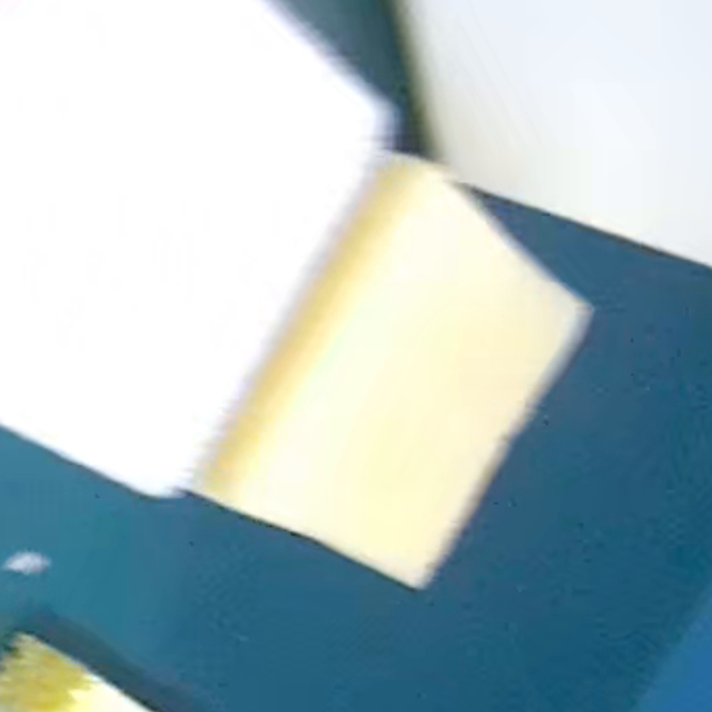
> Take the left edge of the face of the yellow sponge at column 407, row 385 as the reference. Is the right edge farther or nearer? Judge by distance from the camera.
Farther.
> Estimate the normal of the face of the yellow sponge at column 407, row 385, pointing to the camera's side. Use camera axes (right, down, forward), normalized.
x=0.84, y=0.42, z=-0.33
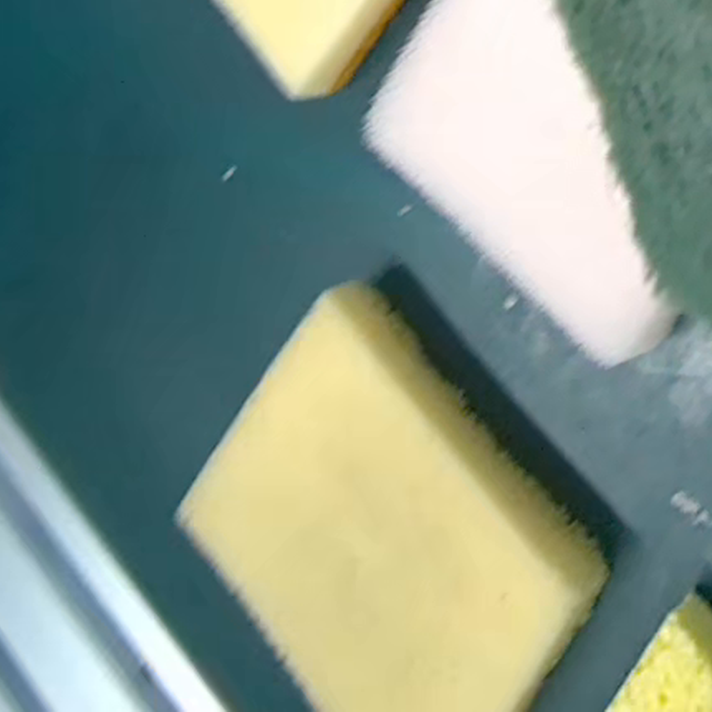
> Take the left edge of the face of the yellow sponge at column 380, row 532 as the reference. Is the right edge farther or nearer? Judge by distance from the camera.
Nearer.
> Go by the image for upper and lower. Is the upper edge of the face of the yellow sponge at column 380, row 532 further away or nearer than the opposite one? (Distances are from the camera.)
Nearer.
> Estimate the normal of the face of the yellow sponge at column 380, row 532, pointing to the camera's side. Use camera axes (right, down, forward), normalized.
x=-0.64, y=0.13, z=-0.76
